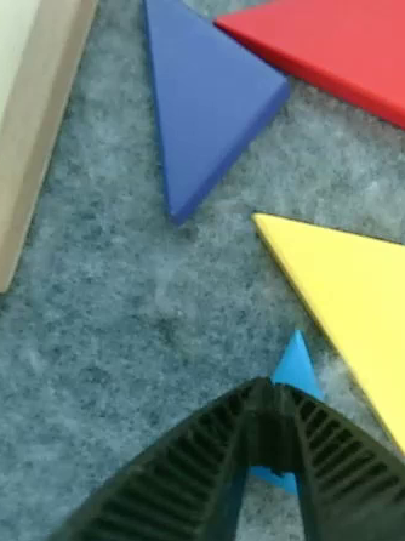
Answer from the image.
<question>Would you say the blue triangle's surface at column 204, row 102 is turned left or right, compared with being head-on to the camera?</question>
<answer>Left</answer>
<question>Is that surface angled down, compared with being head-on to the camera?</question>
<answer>No</answer>
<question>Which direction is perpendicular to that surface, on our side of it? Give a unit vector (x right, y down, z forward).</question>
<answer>(-0.15, -0.18, -0.97)</answer>
